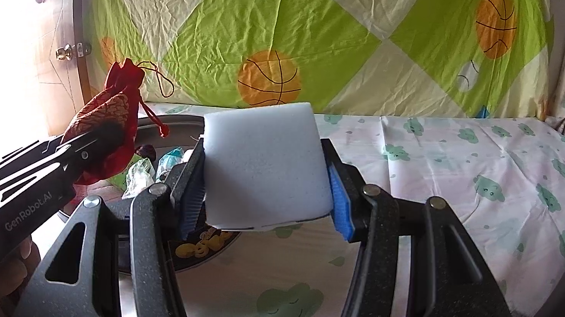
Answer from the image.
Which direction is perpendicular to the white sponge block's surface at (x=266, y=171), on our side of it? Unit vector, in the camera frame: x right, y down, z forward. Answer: x=-0.01, y=-0.32, z=-0.95
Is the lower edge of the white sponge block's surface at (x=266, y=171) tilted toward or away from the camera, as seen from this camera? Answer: Toward
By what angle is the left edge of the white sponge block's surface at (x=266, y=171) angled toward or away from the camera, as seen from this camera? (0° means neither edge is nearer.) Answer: 4 degrees away
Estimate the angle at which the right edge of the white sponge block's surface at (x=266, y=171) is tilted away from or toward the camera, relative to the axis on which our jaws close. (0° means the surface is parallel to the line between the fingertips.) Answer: 5 degrees toward
